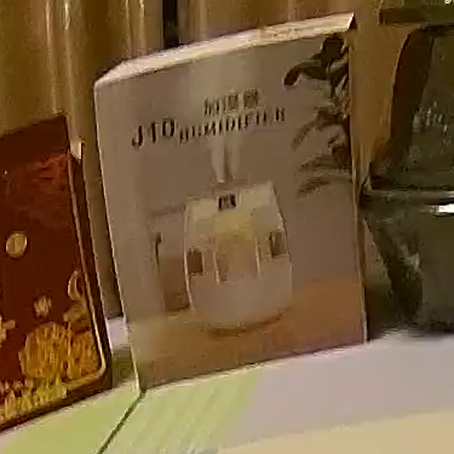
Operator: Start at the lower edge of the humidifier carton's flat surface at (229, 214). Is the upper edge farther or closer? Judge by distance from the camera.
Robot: Closer
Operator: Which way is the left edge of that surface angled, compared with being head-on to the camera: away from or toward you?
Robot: Away from me
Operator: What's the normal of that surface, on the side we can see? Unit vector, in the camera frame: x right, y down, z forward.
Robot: x=-0.14, y=0.18, z=-0.97
